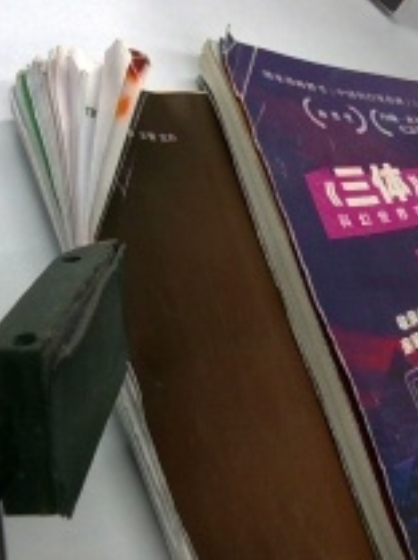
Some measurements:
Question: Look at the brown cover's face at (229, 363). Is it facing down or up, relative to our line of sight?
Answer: up

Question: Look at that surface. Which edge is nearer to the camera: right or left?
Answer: left

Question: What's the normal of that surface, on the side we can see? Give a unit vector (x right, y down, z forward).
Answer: [0.42, -0.47, -0.78]

